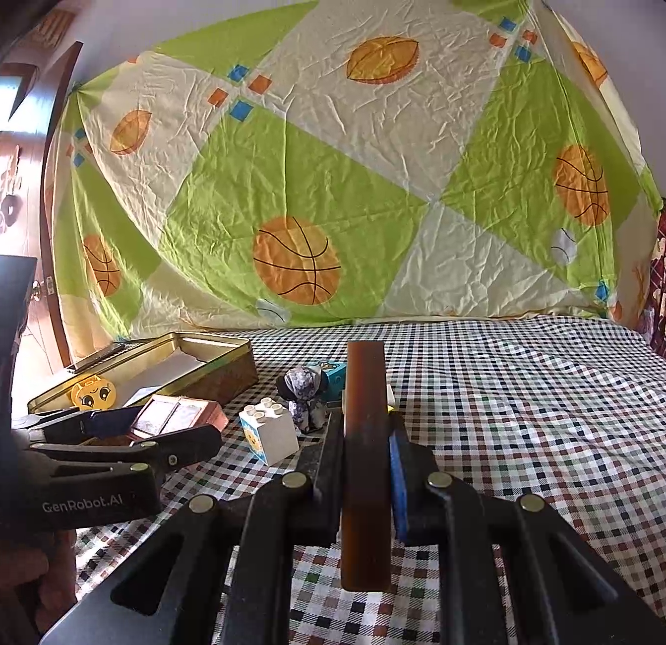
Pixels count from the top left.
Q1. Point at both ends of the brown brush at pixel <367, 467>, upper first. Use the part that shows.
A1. <367, 341> and <367, 591>

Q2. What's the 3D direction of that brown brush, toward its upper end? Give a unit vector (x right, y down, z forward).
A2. x=0.07, y=-0.74, z=0.66

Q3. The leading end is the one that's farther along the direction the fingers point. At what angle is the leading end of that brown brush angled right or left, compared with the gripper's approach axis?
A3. 0°

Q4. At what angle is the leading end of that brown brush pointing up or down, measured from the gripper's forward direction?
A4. Up by 37°

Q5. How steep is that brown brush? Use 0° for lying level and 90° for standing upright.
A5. 32°

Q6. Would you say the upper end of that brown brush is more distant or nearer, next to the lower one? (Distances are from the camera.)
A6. More distant

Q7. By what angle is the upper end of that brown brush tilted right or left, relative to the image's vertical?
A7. 0°

